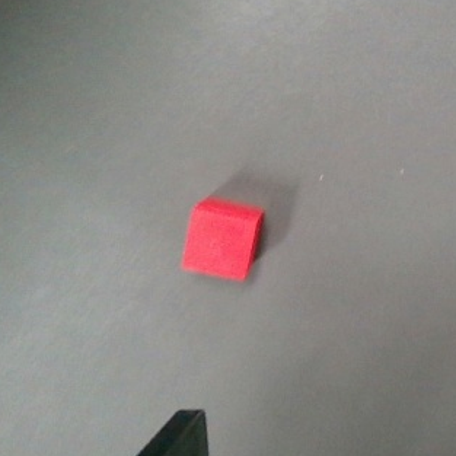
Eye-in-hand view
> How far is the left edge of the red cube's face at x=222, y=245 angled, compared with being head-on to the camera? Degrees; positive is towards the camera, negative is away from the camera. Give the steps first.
Normal (right, down, forward): x=-0.12, y=0.16, z=-0.98
Result: -8
